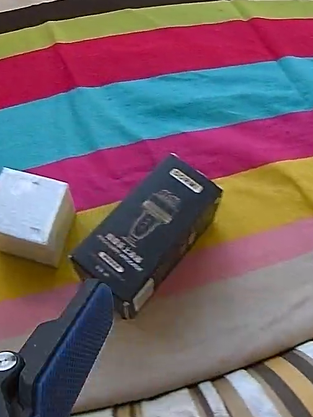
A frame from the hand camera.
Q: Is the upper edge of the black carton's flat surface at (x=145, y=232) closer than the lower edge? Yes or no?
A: no
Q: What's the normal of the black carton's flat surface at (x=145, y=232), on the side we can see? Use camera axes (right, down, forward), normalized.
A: (0.03, -0.45, -0.89)
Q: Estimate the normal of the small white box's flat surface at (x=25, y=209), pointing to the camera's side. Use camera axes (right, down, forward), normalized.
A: (0.03, -0.46, -0.89)
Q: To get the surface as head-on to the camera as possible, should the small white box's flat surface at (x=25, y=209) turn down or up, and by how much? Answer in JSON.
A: {"turn": "down", "degrees": 28}
